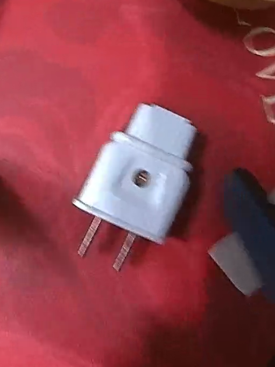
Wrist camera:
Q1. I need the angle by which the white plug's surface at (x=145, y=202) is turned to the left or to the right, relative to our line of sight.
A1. 9° to the right

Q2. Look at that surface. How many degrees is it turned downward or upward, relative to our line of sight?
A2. 5° downward

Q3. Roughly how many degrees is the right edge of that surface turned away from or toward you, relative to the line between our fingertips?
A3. 1° away from me

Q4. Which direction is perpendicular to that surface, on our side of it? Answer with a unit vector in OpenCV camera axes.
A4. x=0.13, y=0.03, z=-0.99

